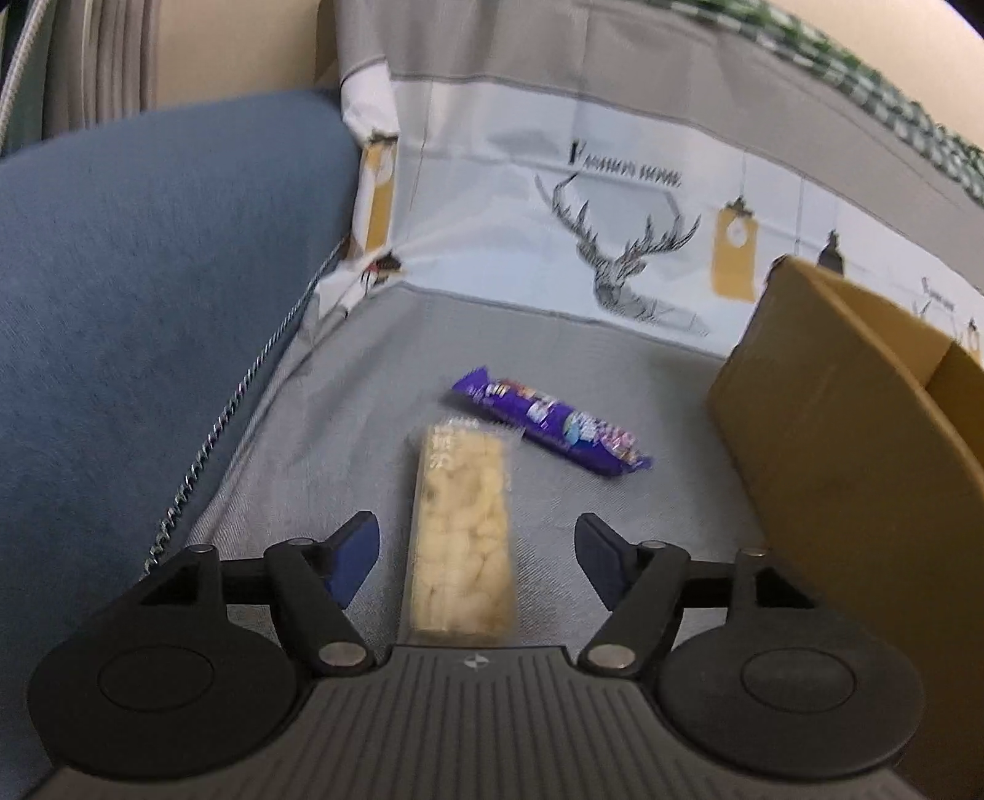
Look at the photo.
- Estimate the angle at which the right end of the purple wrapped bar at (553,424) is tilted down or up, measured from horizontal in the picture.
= 26° down
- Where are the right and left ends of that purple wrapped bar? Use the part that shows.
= (648,471) and (456,377)
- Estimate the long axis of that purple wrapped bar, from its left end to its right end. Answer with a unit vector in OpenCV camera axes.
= [0.88, 0.43, -0.18]
